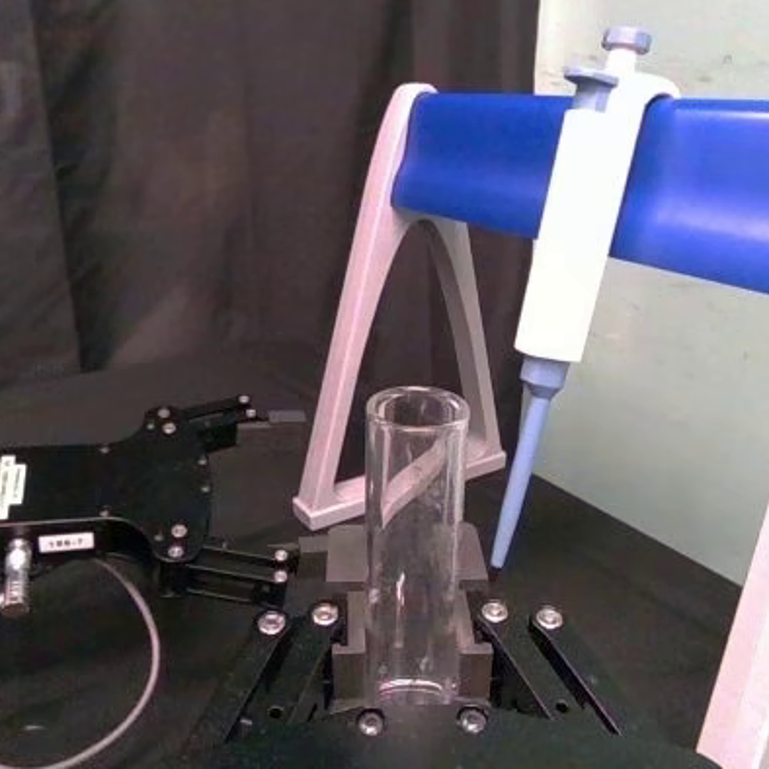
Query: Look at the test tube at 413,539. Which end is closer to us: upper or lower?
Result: upper
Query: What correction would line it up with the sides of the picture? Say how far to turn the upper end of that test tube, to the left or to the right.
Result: turn it 1 deg left
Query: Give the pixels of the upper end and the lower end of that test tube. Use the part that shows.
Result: 416,388 and 411,708
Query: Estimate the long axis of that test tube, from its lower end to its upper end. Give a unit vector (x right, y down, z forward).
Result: (0.01, -0.97, -0.23)
